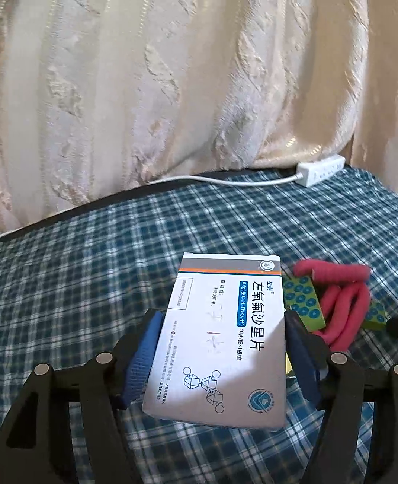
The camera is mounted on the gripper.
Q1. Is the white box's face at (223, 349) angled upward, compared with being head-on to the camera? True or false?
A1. True.

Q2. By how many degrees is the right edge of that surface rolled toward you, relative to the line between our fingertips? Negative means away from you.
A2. 4

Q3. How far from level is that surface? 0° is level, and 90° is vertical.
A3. 3°.

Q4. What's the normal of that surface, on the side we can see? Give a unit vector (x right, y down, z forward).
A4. x=-0.12, y=-0.75, z=-0.65

